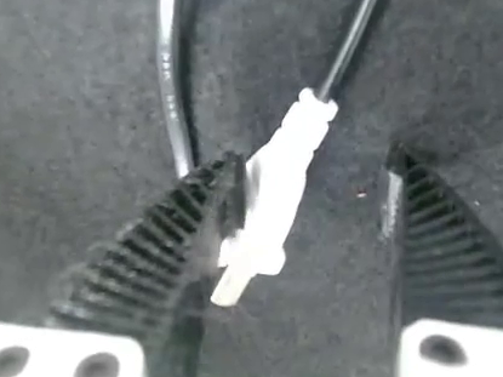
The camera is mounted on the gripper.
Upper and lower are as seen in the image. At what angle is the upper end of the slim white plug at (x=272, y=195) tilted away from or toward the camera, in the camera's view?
9° toward the camera
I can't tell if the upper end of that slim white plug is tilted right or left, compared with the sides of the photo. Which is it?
right
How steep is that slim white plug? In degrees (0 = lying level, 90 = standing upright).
27°
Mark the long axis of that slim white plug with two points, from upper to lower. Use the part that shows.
(x=315, y=90) and (x=226, y=308)
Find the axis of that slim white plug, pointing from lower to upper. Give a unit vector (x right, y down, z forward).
[0.38, -0.91, -0.15]
